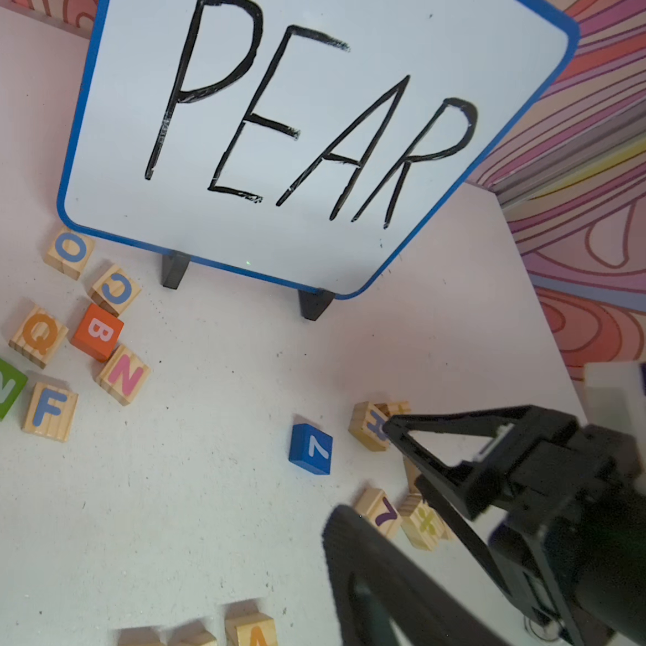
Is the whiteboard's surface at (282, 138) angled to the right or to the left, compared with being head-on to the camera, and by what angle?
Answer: to the right by 26 degrees
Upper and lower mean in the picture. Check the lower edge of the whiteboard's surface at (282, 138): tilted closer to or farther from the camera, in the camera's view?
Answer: farther from the camera
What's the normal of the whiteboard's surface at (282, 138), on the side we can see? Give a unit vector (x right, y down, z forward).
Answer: [0.43, 0.68, -0.60]
